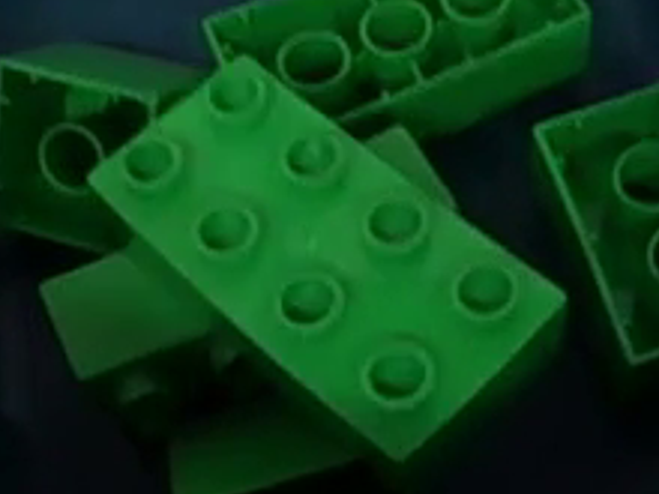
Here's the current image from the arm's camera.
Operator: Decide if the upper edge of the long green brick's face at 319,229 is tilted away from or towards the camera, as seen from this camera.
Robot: Away
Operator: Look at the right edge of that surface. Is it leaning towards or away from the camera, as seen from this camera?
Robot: Towards
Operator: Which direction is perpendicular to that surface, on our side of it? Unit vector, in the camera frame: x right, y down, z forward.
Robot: [-0.12, -0.38, -0.92]
